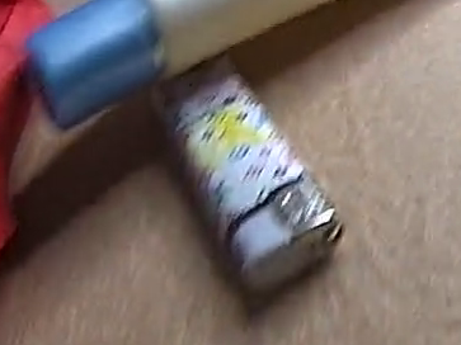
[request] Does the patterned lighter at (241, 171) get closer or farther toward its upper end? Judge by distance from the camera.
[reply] farther
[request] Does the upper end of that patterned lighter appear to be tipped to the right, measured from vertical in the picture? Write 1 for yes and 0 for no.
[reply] 0
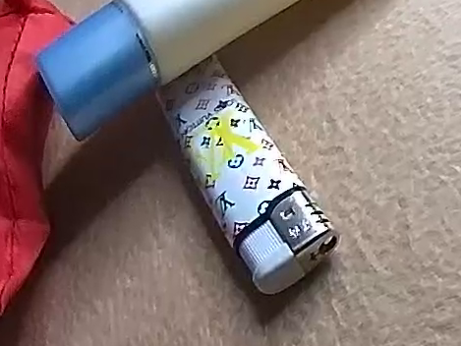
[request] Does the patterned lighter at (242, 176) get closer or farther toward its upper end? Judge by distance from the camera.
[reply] farther
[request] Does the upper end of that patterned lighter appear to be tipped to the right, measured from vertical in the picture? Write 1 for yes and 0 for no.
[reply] 0
